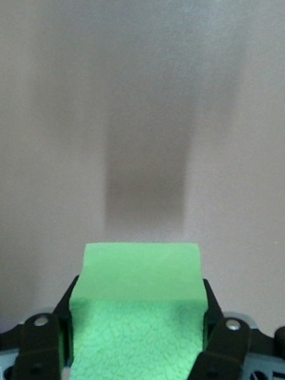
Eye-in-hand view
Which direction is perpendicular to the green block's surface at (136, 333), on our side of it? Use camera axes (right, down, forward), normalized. x=-0.07, y=0.00, z=-1.00
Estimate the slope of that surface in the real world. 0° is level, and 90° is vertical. 13 deg.
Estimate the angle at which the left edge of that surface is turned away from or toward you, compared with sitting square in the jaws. 0 deg.
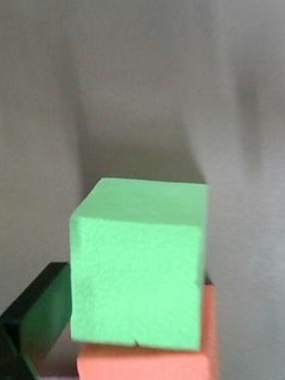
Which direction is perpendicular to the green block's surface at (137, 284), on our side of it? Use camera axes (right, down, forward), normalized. x=-0.21, y=0.30, z=-0.93
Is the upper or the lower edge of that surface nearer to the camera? Upper.
